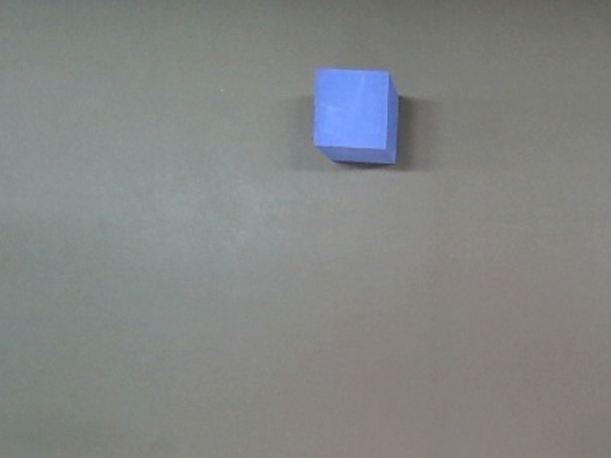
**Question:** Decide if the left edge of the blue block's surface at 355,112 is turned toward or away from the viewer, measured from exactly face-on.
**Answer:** Away from the viewer.

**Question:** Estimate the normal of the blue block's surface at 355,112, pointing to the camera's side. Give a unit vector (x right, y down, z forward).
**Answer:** (-0.24, -0.03, -0.97)

